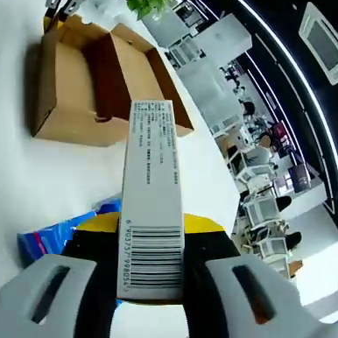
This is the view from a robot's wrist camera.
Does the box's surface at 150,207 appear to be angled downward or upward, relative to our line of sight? Up.
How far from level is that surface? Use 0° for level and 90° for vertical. 46 deg.
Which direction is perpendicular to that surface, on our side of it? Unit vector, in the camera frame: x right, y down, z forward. x=0.12, y=-0.46, z=-0.88
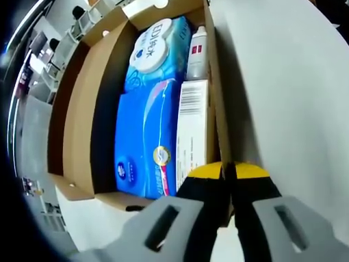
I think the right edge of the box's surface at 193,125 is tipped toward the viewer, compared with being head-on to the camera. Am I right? Yes.
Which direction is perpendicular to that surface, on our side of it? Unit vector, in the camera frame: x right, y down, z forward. x=-0.45, y=-0.18, z=-0.88
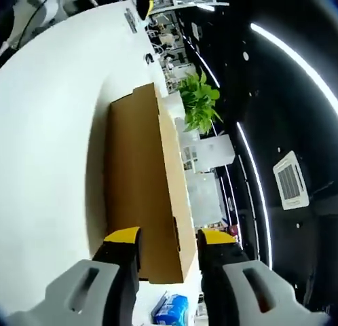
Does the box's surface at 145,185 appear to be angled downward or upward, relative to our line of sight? Up.
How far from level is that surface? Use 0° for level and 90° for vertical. 88 deg.
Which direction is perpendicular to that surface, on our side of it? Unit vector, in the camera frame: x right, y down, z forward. x=-0.29, y=-0.32, z=-0.90
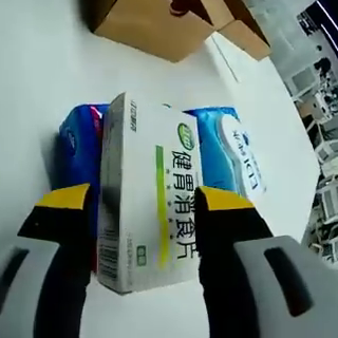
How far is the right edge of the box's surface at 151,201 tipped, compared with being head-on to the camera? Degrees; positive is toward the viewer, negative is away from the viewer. -36
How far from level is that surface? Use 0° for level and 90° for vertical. 2 deg.
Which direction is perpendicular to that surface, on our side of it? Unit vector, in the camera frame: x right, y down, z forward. x=0.64, y=-0.25, z=-0.73
